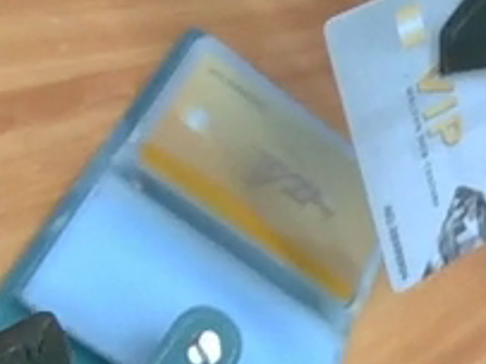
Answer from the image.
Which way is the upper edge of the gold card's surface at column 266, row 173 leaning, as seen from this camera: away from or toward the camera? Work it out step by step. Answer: Normal (right, down, forward): x=0.47, y=-0.43, z=-0.77
Result: Away from the camera
